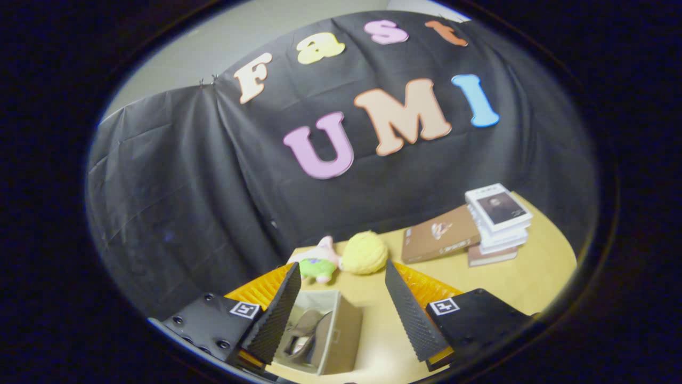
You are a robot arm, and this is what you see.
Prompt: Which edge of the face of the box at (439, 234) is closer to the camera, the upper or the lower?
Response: Lower

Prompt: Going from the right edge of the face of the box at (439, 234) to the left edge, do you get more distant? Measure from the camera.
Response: Yes

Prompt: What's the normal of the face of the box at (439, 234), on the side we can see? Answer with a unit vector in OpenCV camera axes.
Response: (-0.63, -0.76, -0.18)

